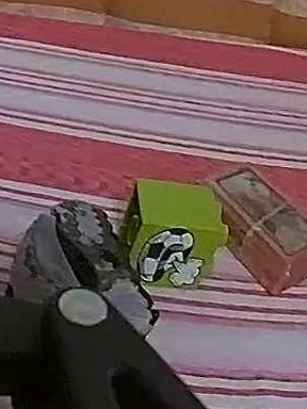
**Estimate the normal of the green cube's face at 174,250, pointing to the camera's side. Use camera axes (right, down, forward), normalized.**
(0.17, 0.55, -0.82)

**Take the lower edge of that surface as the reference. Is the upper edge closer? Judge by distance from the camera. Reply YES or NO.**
YES

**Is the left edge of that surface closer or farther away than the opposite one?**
Closer

